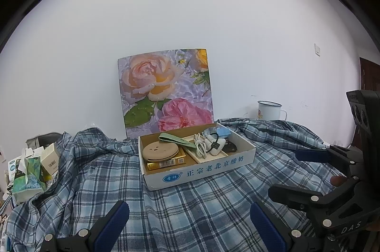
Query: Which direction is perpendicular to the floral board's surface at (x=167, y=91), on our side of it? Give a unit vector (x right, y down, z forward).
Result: [0.20, 0.10, -0.98]
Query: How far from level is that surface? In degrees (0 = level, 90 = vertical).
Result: 78°
